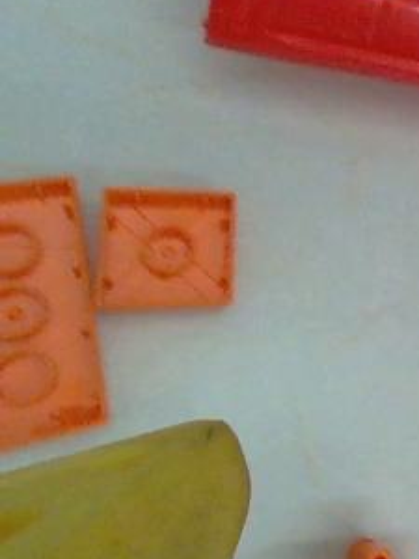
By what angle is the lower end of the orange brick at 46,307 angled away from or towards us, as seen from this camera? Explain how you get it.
Ends: lower 50,439; upper 41,179
Axis, upper to lower (right, down, forward): x=0.10, y=0.99, z=-0.14
Result: 8 deg towards us.

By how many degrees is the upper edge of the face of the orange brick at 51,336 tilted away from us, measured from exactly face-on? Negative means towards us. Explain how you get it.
Normal (right, down, forward): x=0.03, y=-0.15, z=-0.99
Result: 5

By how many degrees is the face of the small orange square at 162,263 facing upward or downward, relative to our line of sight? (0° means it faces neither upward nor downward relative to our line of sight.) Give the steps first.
Normal (right, down, forward): x=0.08, y=-0.10, z=-0.99
Result: 7 deg upward.

